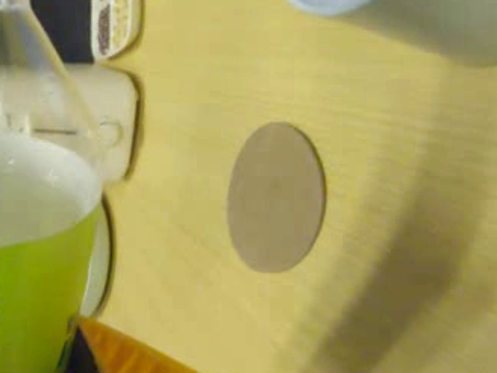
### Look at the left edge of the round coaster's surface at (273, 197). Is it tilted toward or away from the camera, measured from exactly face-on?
Away from the camera.

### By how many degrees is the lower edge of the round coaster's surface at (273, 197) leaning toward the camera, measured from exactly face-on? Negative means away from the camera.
6

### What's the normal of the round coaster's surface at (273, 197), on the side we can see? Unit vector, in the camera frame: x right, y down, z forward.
[-0.84, -0.07, -0.53]

